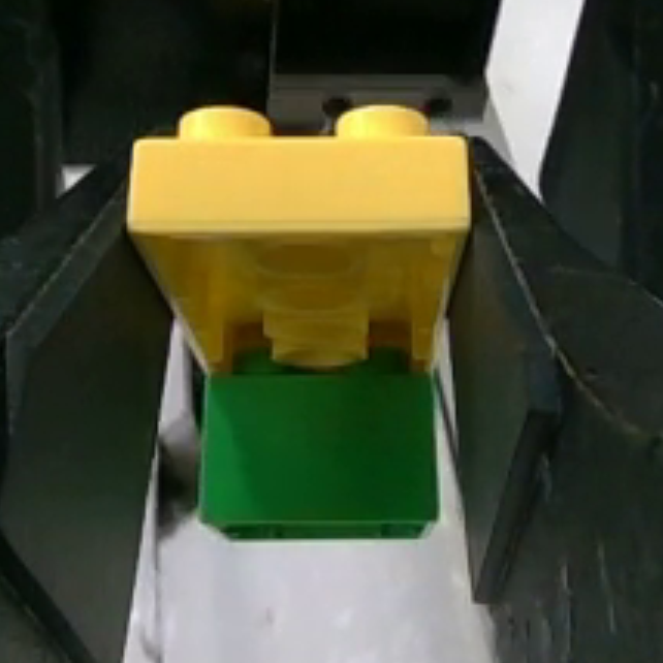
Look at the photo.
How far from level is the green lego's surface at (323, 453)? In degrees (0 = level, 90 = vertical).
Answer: 34 deg
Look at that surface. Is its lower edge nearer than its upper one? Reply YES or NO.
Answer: YES
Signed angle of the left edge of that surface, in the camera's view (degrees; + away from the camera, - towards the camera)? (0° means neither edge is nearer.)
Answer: 1
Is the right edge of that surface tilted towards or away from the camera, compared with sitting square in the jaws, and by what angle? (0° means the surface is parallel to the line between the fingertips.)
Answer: away from the camera by 1 deg
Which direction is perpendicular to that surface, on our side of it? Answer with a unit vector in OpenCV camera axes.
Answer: [-0.01, -0.26, -0.97]
